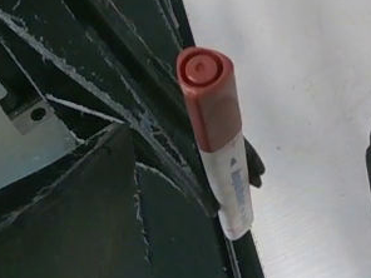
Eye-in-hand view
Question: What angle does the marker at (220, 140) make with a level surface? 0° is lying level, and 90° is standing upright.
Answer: 62 deg.

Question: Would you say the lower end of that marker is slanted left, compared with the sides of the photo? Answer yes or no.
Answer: No.

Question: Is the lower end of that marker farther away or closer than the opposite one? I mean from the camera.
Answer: Farther away.

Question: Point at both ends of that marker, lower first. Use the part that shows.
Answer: (242, 238) and (198, 45)

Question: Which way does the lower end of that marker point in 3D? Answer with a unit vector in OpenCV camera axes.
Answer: [0.16, 0.48, 0.86]

